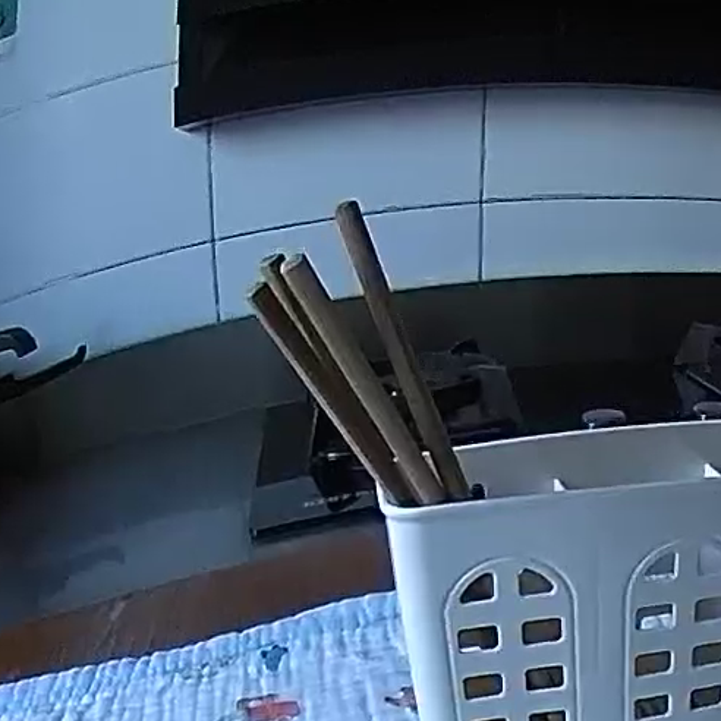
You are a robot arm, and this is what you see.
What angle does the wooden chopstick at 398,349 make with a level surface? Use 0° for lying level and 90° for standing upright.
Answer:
73°.
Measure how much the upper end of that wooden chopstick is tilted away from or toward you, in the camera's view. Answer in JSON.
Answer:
{"direction": "toward", "degrees": 8}
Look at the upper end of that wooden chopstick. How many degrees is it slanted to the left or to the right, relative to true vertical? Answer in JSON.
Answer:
{"direction": "left", "degrees": 17}
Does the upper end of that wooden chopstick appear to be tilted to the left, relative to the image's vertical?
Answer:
Yep.
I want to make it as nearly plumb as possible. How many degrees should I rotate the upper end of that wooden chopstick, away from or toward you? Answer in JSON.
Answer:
{"turn": "toward", "degrees": 2}
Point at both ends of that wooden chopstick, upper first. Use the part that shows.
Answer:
342,201 and 459,499
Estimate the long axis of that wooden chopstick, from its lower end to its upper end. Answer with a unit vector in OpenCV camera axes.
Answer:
[-0.40, -0.91, -0.12]
